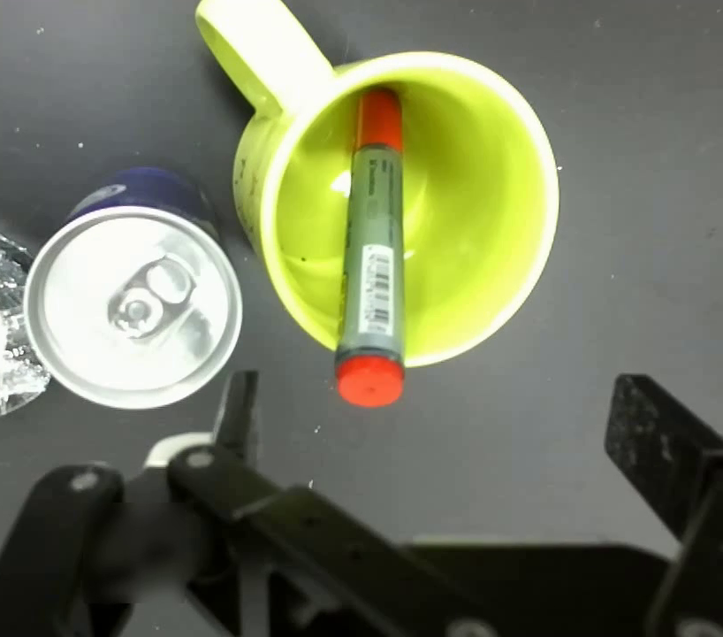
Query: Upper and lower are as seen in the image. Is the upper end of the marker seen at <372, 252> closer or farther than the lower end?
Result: farther
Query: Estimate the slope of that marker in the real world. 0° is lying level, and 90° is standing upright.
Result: 53 degrees
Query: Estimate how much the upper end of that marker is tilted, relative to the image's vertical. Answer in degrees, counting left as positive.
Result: -2
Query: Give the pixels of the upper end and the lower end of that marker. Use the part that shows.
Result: <376, 88> and <368, 407>
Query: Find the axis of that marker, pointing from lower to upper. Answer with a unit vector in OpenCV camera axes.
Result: x=0.03, y=-0.79, z=0.62
